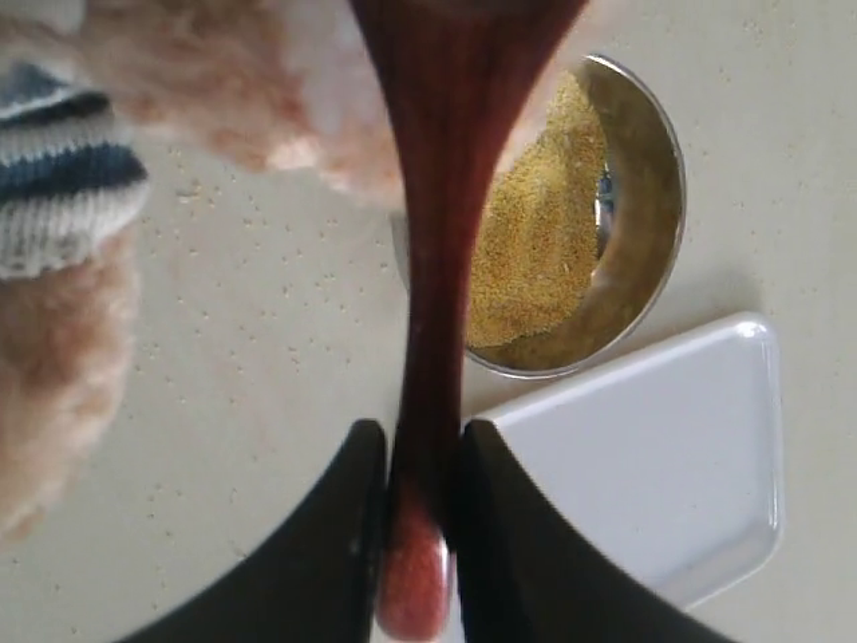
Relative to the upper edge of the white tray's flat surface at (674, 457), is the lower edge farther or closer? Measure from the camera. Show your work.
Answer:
Normal (right, down, forward): [0.38, 0.25, -0.89]
Result: Farther.
